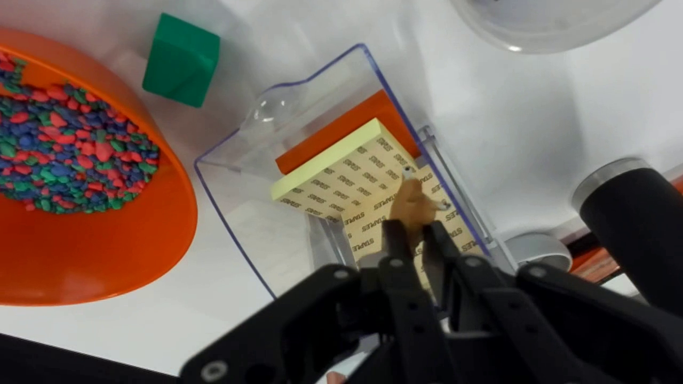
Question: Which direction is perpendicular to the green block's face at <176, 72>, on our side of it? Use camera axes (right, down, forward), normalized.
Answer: [0.16, 0.67, -0.73]

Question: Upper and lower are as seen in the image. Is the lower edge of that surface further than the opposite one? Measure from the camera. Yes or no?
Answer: yes

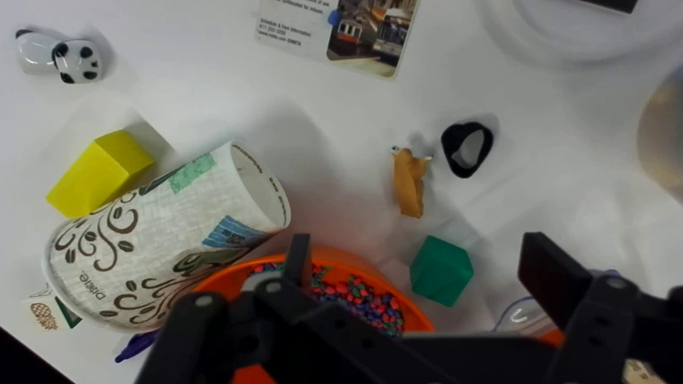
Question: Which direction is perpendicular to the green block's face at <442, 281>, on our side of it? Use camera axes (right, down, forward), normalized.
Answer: [-0.14, 0.33, -0.93]

